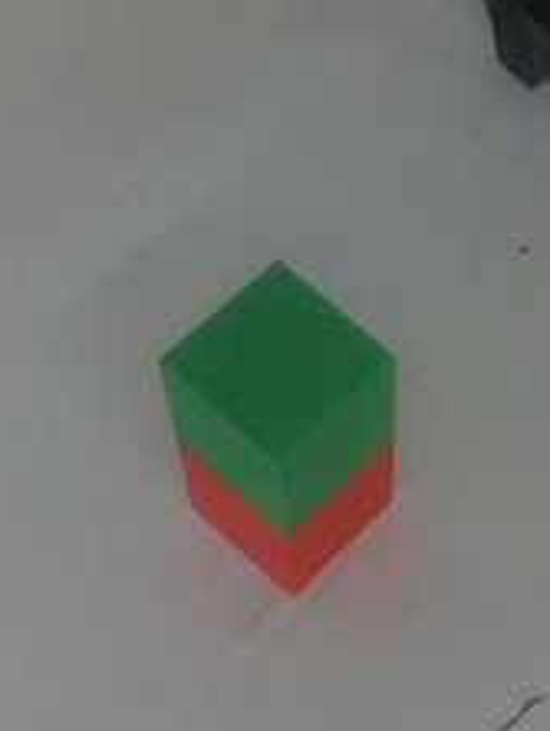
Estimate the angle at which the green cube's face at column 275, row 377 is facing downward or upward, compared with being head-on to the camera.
29° upward

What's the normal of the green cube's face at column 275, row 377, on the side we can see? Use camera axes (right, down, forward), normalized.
[-0.02, -0.49, -0.87]

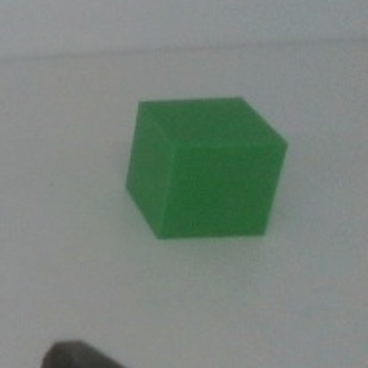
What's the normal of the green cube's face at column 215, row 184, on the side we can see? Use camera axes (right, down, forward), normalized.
[0.30, 0.48, -0.82]

